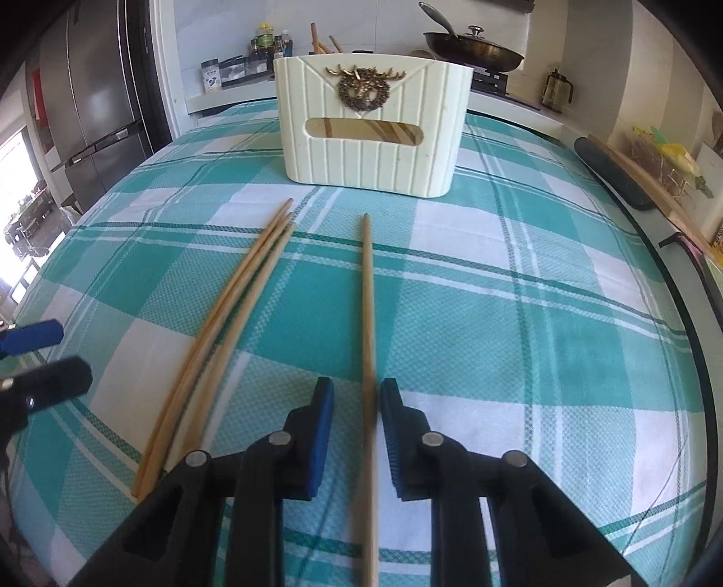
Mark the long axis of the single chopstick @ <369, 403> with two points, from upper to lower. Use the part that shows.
<366, 213> and <368, 586>

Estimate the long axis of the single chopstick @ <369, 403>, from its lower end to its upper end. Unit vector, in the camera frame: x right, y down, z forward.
(0.00, -0.77, 0.63)

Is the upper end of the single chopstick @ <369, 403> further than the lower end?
Yep

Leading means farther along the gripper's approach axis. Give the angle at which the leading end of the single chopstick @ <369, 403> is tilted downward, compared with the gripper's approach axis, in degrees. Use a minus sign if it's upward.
-40

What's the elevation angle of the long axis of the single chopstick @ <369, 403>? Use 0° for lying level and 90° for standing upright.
0 deg

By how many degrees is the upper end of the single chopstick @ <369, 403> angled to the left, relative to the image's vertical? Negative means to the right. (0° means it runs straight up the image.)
0

